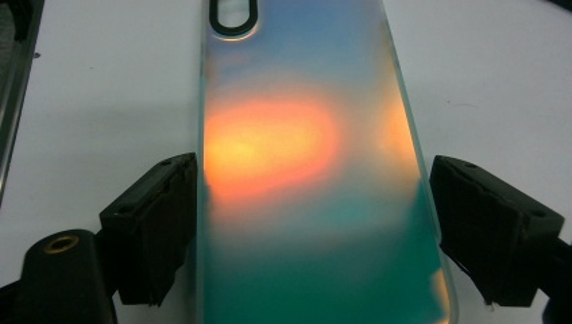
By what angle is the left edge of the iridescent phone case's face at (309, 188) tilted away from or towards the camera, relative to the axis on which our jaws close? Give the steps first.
Normal (right, down, forward): (0.01, -0.32, -0.95)
Line between the fingertips: (1.00, 0.00, 0.00)
Result: Towards the camera by 1°.
